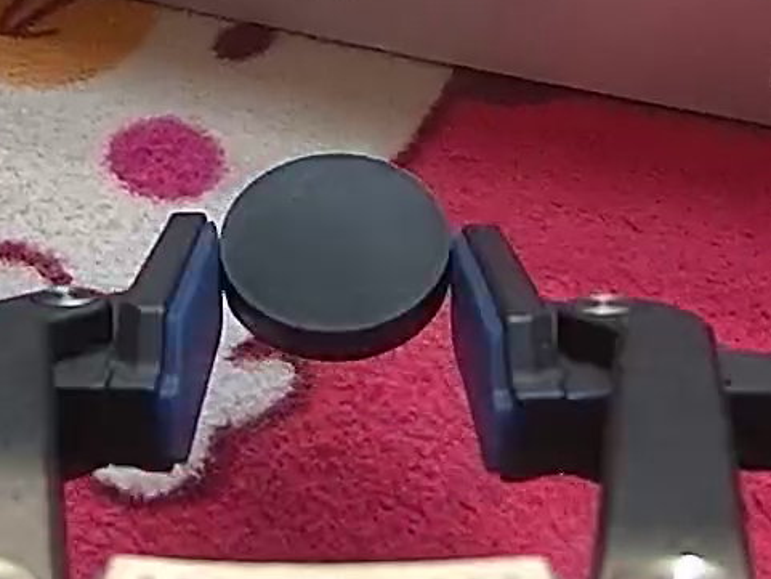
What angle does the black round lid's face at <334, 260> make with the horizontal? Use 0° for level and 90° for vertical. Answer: 5 deg
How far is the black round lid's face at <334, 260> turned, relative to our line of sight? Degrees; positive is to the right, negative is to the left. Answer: -2
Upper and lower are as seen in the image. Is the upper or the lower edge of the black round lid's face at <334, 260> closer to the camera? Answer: the lower edge
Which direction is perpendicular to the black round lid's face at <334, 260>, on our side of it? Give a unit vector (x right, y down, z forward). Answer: (0.00, -0.59, -0.81)
